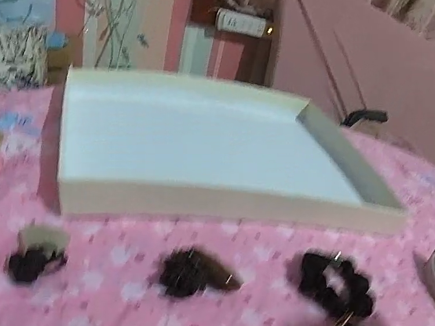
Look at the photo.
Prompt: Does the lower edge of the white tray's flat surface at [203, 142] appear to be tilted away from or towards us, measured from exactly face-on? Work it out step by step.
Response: Normal (right, down, forward): [0.27, -0.82, -0.51]
Result: towards us

